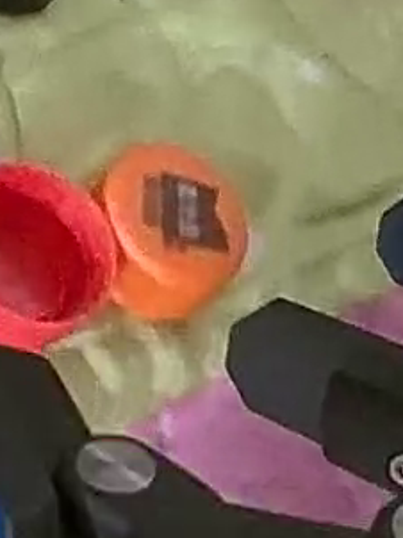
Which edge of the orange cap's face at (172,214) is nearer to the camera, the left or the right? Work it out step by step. Normal (right, down, forward): [0.50, -0.48, -0.72]
Result: left
